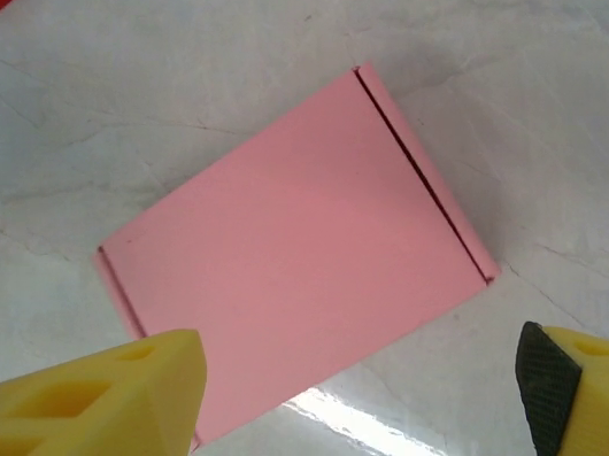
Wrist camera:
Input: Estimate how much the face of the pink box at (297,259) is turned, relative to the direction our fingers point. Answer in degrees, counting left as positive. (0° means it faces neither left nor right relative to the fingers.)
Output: 14
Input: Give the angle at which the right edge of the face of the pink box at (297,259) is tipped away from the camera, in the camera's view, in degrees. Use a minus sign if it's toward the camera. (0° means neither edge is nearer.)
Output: -20
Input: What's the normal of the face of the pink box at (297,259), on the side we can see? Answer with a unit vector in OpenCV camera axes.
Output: x=-0.33, y=0.04, z=-0.94
